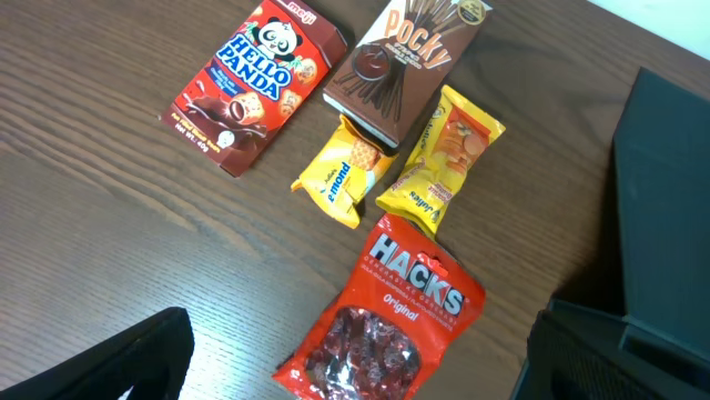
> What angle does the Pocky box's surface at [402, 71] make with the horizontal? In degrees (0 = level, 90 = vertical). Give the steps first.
Normal (right, down, forward): [0.06, -0.06, -1.00]
Up: [0.08, -0.07, -0.99]
Result: 2 degrees
